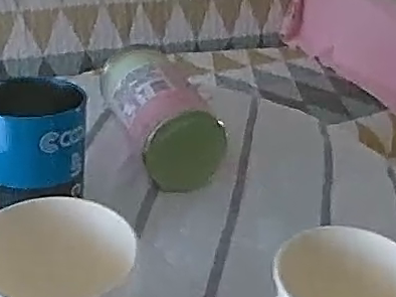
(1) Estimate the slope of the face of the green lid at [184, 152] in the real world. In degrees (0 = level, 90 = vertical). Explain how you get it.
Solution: Normal (right, down, forward): (0.34, 0.43, -0.84)
Up: (0.09, -0.86, -0.50)
Result: 86 degrees
